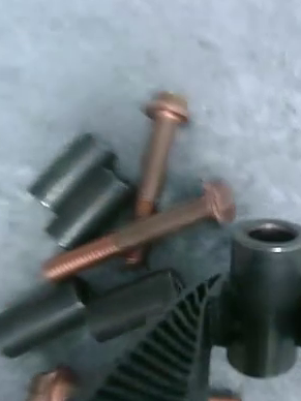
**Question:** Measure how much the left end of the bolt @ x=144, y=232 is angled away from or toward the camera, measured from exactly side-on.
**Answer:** away from the camera by 7°

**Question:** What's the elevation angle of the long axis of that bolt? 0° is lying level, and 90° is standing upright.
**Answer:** 5°

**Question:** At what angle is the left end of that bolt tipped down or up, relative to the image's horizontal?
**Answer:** down by 22°

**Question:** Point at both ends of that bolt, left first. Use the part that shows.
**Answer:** x=42, y=274 and x=233, y=195

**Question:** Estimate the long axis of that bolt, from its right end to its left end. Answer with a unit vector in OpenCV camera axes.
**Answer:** (-0.92, 0.38, 0.08)

